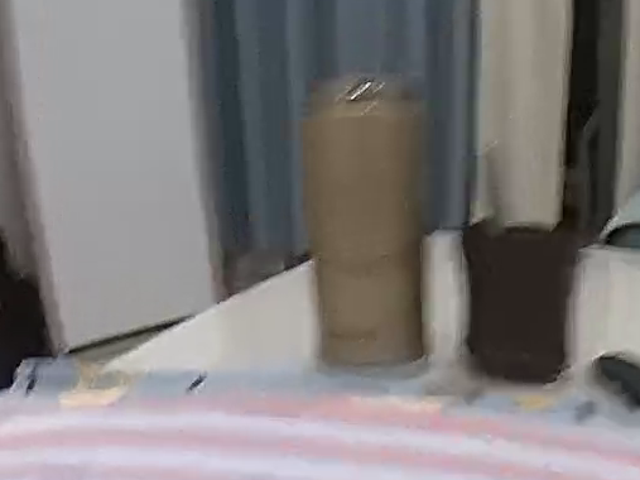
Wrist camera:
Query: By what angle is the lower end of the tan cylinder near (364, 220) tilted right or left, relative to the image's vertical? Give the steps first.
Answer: Ends: lower (377, 366); upper (352, 79)
Result: right by 5 deg
